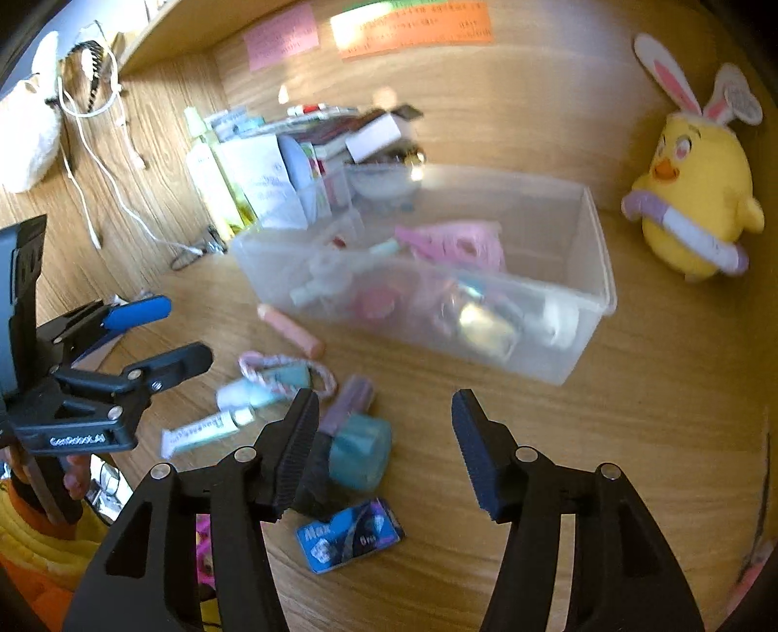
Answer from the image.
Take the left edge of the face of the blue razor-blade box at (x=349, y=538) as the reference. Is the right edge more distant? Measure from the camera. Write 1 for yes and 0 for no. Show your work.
Normal (right, down, forward): (-0.11, -0.68, -0.72)
Result: 0
